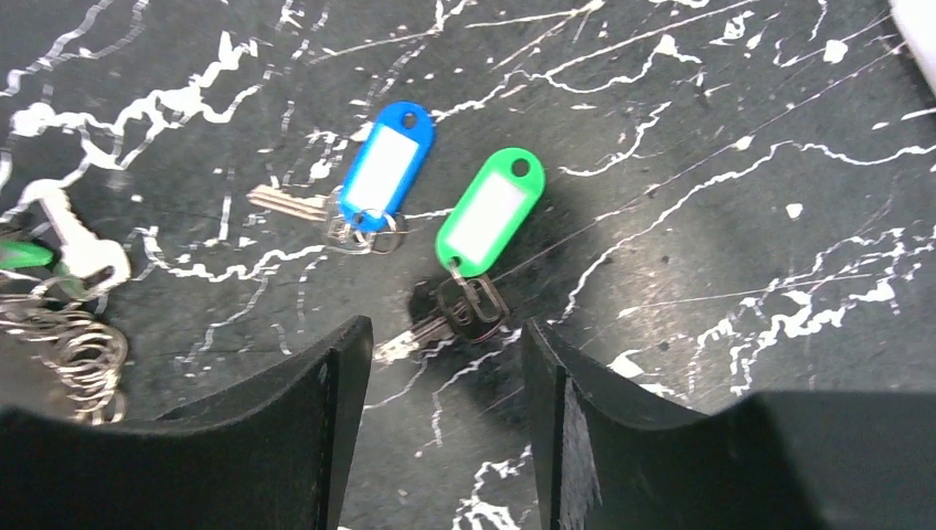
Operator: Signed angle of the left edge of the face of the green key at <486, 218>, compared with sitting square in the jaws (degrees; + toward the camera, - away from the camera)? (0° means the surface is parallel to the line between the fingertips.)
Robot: -11
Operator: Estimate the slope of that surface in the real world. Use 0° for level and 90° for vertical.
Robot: 2°
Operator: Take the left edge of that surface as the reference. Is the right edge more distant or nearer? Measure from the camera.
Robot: nearer
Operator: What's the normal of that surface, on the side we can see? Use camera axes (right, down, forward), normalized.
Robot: x=-0.19, y=0.06, z=-0.98
